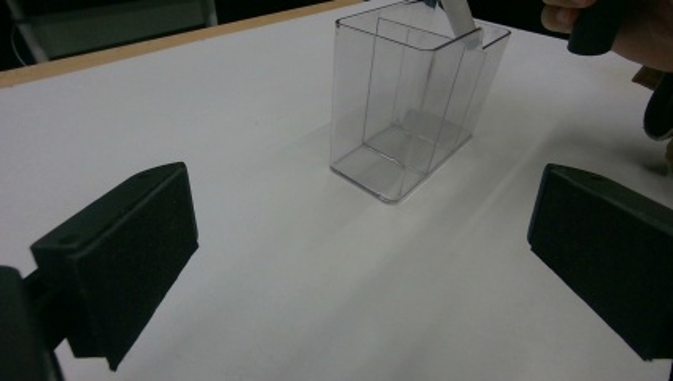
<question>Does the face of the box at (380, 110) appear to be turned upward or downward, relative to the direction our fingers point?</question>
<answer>downward</answer>
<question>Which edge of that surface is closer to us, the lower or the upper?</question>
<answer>the upper edge</answer>
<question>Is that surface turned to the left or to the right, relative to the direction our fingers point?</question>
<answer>to the left</answer>
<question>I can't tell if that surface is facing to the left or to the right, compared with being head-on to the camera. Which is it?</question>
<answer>to the left</answer>
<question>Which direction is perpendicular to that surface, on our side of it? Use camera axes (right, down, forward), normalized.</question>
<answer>[-0.59, 0.53, -0.60]</answer>
